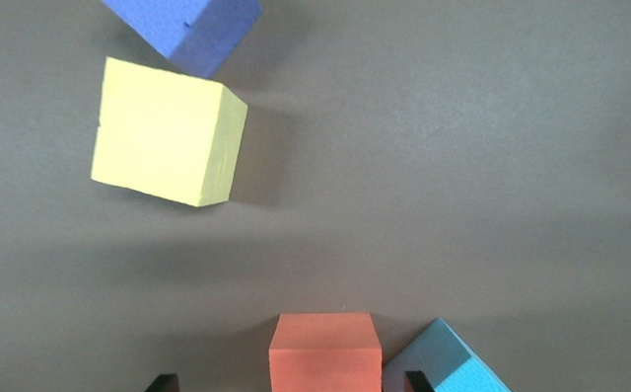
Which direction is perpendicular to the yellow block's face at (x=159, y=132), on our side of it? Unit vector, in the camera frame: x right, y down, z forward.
[-0.03, 0.04, -1.00]

